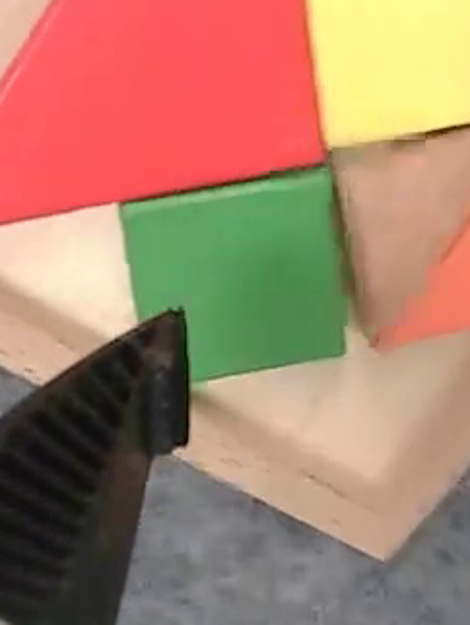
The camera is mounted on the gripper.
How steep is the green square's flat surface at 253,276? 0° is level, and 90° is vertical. 1 deg.
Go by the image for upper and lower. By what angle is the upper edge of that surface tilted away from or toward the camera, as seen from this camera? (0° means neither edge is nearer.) 23 deg toward.
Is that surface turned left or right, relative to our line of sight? Right.
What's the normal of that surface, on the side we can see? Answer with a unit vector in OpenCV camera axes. (0.13, 0.42, -0.90)
